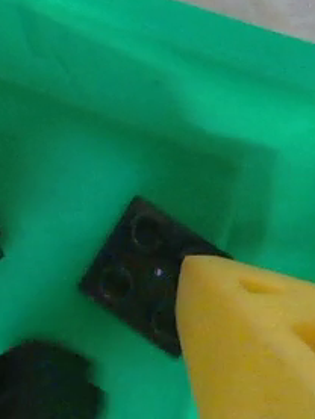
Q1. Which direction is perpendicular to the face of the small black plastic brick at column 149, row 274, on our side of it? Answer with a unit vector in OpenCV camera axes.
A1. (0.14, -0.12, -0.98)

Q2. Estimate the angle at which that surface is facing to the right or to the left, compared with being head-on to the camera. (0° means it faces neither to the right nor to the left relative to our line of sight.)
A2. Right by 7 degrees

